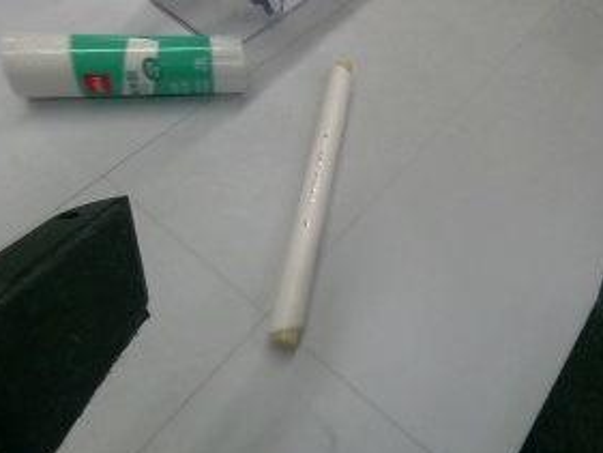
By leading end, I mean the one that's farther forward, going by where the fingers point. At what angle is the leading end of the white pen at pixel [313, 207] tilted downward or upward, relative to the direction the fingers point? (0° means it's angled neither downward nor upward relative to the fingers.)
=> 45 degrees upward.
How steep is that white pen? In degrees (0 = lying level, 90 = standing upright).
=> 0 degrees.
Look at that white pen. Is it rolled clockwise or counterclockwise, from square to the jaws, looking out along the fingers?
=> Clockwise.
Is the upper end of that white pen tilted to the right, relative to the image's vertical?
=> Yes.
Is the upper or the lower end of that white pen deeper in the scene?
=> The upper end.
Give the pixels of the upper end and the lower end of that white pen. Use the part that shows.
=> [346, 61] and [282, 347]
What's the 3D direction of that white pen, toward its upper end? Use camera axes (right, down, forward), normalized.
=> x=0.20, y=-0.84, z=0.50
